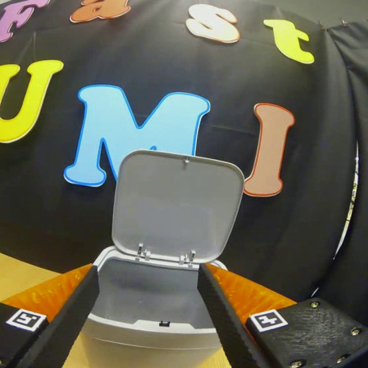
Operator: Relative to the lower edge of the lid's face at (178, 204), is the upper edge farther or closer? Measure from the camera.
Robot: closer
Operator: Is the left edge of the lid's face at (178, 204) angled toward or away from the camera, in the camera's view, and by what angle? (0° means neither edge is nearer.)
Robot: toward the camera by 4°
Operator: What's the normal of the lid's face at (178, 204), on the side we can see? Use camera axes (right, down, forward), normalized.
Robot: (0.09, 0.26, -0.96)
